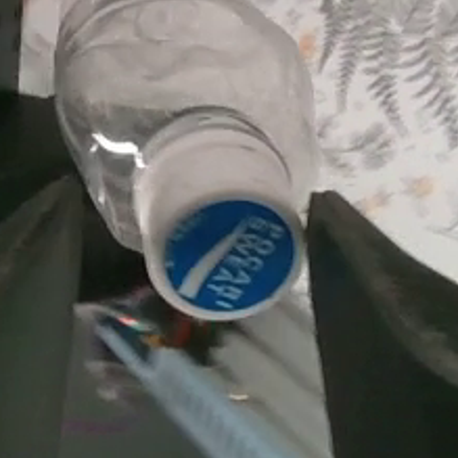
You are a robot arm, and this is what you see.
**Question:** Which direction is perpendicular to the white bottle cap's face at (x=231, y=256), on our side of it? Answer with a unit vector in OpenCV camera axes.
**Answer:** x=0.07, y=0.50, z=-0.87

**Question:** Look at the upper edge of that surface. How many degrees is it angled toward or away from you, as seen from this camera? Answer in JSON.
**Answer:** {"direction": "toward", "degrees": 32}

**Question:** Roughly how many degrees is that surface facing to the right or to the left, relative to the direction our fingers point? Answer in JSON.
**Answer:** {"direction": "right", "degrees": 3}

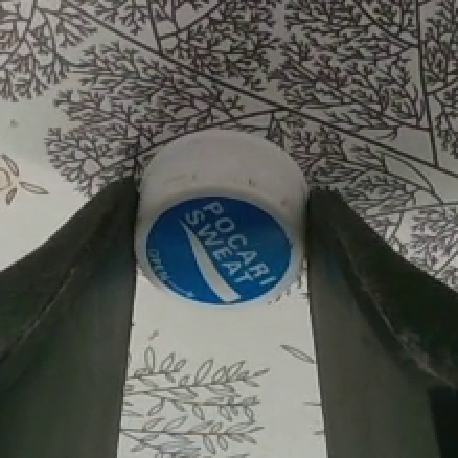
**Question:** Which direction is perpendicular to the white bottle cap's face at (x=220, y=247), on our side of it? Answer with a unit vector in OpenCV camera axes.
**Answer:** x=-0.02, y=0.62, z=-0.79

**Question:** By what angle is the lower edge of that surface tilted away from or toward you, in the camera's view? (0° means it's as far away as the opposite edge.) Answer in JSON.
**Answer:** {"direction": "away", "degrees": 39}

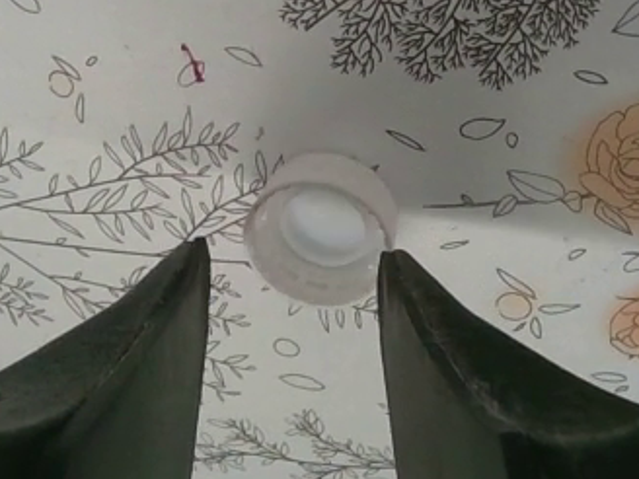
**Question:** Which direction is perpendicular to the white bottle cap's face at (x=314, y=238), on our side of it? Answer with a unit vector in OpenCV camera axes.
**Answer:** x=-0.21, y=0.55, z=-0.81

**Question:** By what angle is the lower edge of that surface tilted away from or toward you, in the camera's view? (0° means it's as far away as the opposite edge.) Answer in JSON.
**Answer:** {"direction": "away", "degrees": 34}

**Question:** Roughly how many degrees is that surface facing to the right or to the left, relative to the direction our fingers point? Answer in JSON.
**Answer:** {"direction": "left", "degrees": 14}

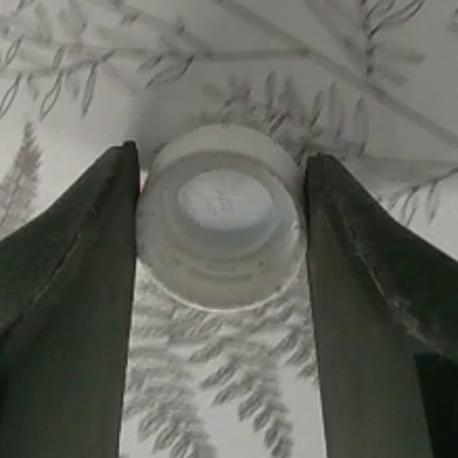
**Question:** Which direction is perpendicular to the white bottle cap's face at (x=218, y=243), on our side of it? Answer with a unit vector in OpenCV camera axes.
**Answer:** x=0.05, y=0.25, z=-0.97

